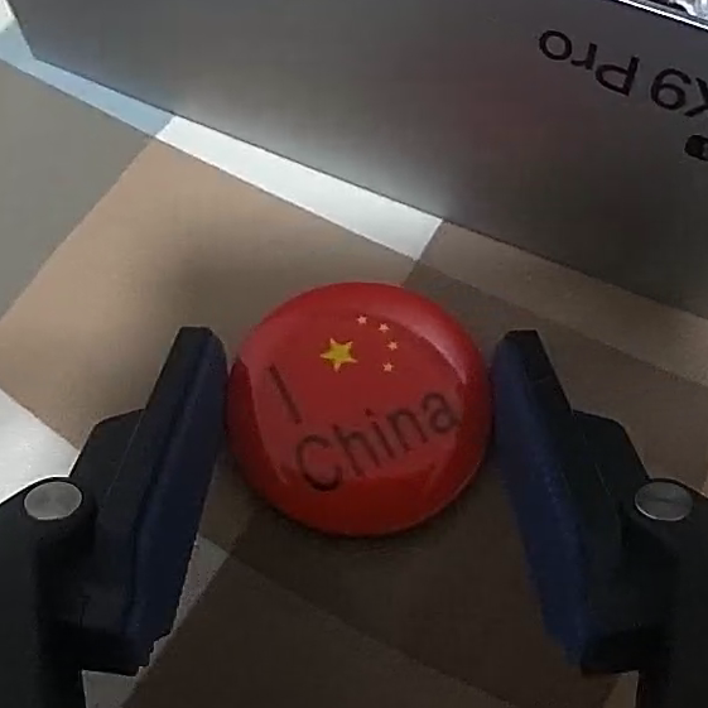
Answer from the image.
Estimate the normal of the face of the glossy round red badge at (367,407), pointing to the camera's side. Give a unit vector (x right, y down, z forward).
[-0.04, -0.35, -0.94]

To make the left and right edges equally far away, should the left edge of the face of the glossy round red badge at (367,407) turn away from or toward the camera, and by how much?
turn it 2° toward the camera

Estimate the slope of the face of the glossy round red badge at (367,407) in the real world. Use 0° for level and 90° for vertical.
2°

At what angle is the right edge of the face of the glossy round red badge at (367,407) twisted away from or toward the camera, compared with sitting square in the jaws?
2° toward

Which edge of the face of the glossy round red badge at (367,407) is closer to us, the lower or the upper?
lower

